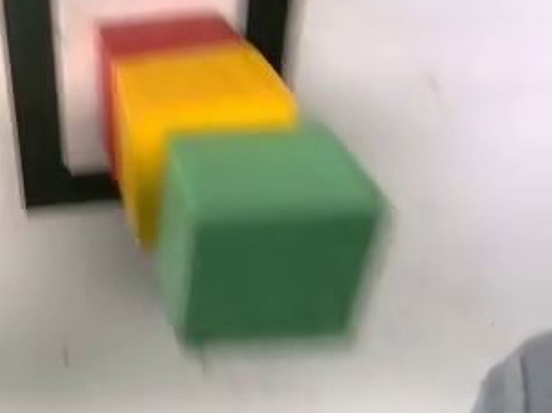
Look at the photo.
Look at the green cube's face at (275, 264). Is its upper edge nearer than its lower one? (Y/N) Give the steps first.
Normal (right, down, forward): (0.26, 0.53, -0.81)
Result: Y
